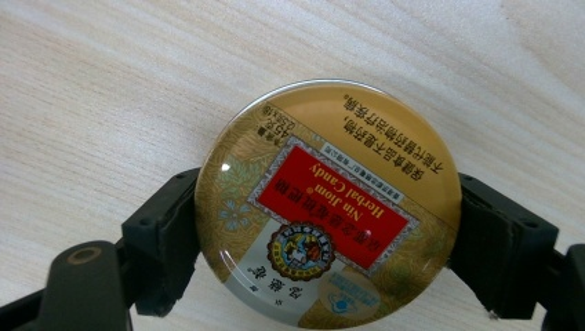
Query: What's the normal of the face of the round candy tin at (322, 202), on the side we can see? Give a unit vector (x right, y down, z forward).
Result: (-0.01, 0.25, -0.97)
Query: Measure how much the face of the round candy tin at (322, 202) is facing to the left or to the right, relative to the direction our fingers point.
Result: 1° left
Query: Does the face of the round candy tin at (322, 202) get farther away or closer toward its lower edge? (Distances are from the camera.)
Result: farther away
